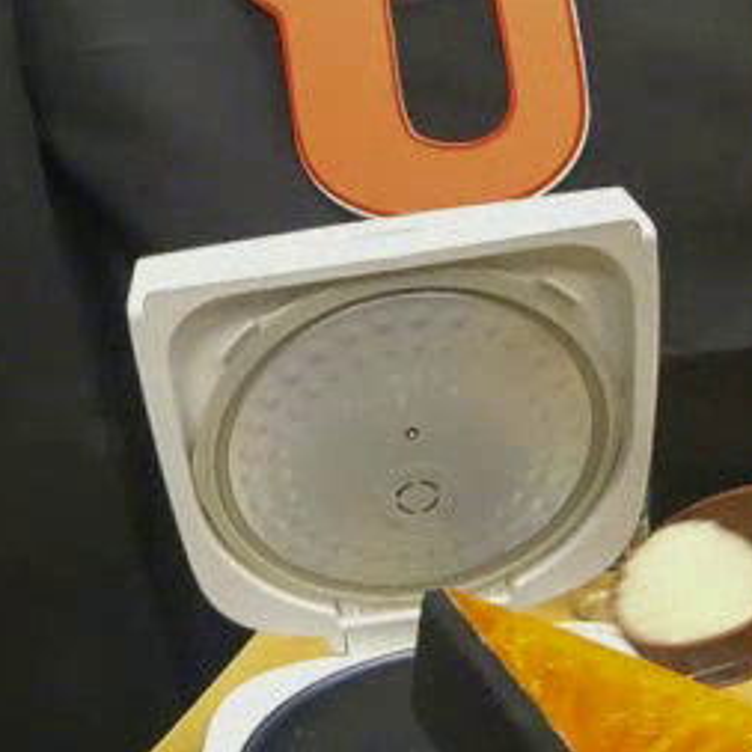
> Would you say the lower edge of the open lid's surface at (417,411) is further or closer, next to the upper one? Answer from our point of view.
Further.
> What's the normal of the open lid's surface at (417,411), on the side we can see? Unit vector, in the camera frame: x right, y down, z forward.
x=0.07, y=0.56, z=-0.83
